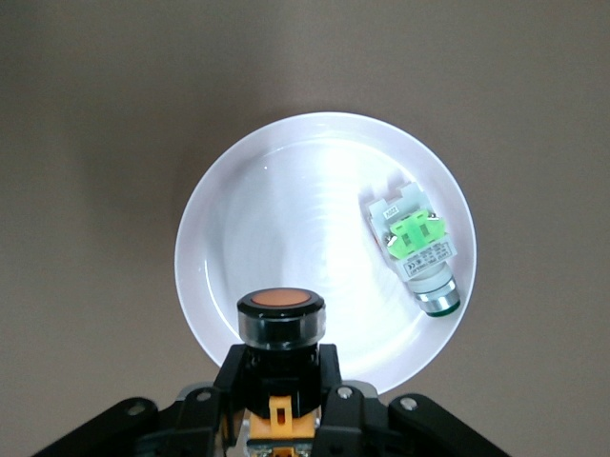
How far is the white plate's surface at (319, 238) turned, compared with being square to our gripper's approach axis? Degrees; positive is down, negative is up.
5
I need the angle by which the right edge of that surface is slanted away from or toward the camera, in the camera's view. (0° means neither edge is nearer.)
5° away
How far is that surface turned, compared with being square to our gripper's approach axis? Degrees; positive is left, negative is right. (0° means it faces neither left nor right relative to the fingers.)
-3
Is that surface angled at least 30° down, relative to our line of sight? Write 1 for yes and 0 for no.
0
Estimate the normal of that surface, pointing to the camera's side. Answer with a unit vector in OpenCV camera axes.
(0.05, 0.20, -0.98)
